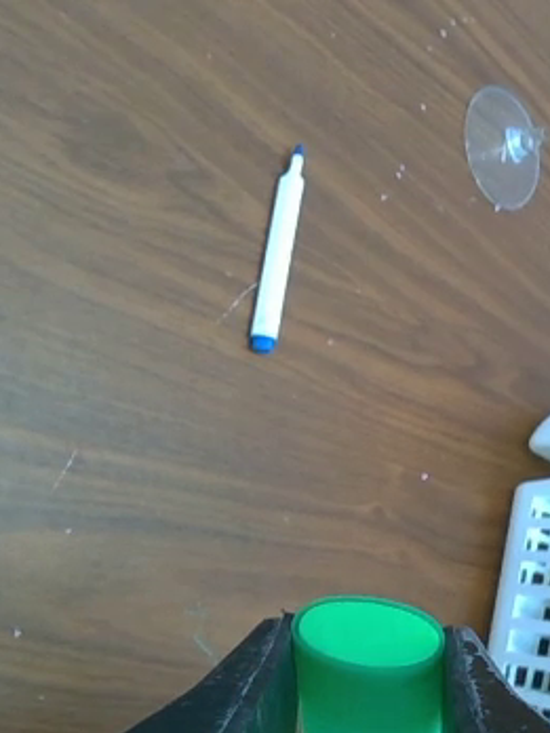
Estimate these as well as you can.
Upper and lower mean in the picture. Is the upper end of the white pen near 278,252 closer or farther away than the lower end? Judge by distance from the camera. Farther away
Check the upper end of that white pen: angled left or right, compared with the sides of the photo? Right
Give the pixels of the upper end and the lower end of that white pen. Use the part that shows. 299,145 and 259,353
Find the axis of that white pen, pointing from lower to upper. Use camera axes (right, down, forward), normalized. x=0.19, y=-0.94, z=0.27
